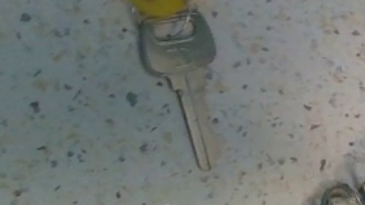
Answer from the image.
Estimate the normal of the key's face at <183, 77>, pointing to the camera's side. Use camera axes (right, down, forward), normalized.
[0.29, -0.06, -0.96]
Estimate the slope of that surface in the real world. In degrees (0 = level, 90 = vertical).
2°
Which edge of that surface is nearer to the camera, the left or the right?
the left edge
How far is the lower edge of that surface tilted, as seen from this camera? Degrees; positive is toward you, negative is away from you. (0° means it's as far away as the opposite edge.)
6
